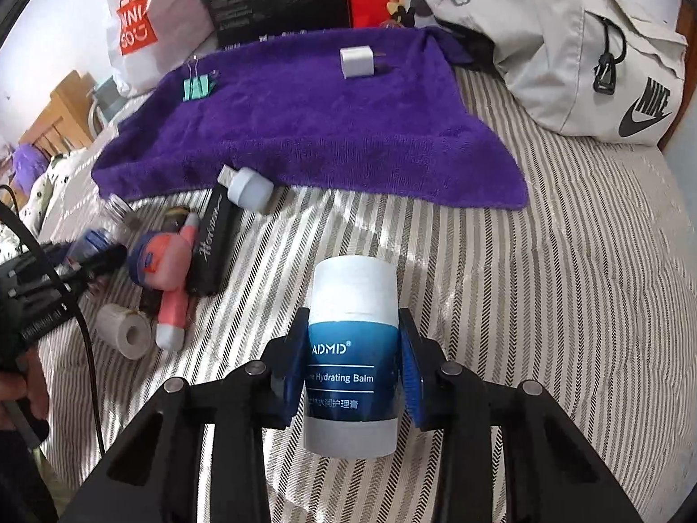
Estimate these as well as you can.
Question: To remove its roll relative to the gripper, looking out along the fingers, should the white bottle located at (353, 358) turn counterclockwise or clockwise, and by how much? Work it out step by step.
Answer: Ends: upper (353, 255); lower (353, 458)
Axis, lower to upper (right, down, forward): [0.01, -0.93, 0.37]
Fingers: [0.02, -0.31, 0.95]
Result: 0°

